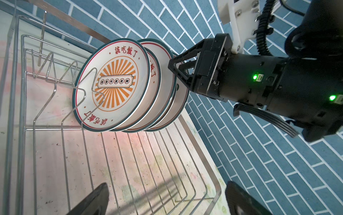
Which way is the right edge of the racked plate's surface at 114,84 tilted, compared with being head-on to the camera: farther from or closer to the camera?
Closer
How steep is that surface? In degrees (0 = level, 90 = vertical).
68 deg
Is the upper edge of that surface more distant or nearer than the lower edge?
More distant
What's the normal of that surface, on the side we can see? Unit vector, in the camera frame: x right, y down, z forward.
x=-0.28, y=-0.31, z=-0.91
